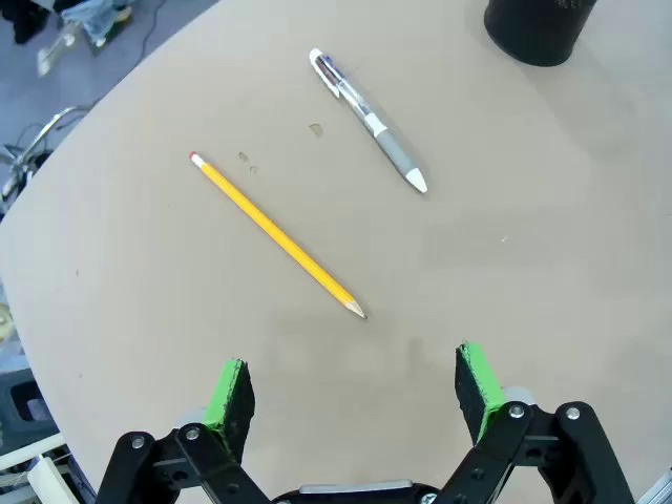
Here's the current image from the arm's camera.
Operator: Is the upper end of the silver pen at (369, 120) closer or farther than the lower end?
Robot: Farther.
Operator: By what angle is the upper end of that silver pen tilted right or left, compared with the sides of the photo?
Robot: 40 deg left.
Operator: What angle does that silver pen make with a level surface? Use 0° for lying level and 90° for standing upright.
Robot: 1 deg.
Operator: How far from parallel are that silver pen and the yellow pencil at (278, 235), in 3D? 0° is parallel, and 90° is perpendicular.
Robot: 14 deg.
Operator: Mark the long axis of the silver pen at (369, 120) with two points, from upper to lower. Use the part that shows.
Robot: (310, 51) and (425, 191)
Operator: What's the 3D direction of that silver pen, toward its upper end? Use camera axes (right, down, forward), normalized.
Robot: (-0.54, -0.81, 0.20)
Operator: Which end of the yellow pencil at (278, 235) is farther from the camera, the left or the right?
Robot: The left end.
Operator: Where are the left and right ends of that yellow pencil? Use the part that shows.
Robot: (191, 153) and (366, 317)
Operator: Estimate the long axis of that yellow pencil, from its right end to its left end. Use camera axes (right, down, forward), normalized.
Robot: (-0.73, -0.66, 0.20)
